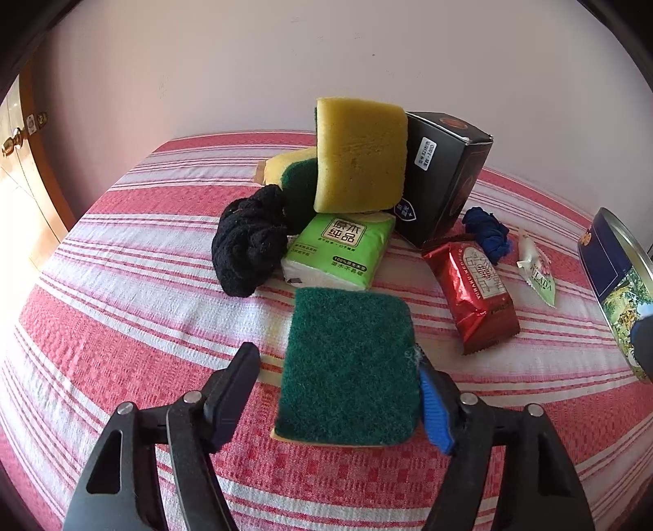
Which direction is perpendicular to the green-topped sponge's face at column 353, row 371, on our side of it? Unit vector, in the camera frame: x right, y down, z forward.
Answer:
[0.03, -0.65, -0.76]
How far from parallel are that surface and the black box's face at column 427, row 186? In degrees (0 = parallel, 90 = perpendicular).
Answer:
89 deg
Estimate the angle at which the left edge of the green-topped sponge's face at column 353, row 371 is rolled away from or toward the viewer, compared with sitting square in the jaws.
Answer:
toward by 1 deg
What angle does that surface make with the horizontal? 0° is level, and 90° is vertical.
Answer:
2 deg
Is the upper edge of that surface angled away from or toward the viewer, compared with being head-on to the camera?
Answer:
away
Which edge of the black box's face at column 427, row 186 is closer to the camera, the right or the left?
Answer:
right
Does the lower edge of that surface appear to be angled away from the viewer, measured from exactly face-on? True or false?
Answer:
true
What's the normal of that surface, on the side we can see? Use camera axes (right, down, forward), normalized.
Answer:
[-0.71, 0.51, -0.49]
